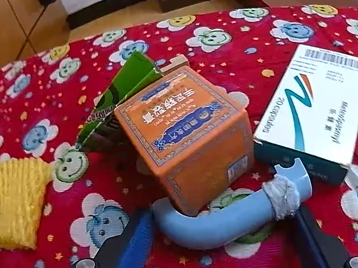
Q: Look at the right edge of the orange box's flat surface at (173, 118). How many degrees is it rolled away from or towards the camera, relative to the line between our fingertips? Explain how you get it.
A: Normal (right, down, forward): [-0.26, -0.59, -0.76]
Line between the fingertips: [0.99, 0.00, -0.17]
Result: Towards the camera by 8°
